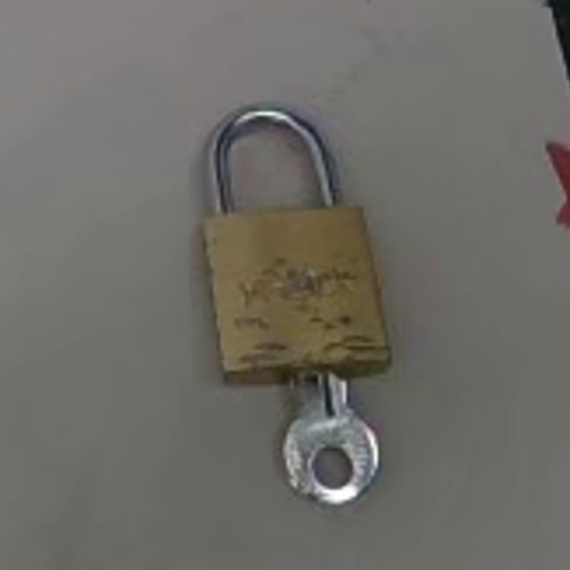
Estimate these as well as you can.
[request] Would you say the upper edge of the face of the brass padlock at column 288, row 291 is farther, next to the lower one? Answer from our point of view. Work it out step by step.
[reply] Normal (right, down, forward): [0.01, -0.32, -0.95]
Result: yes
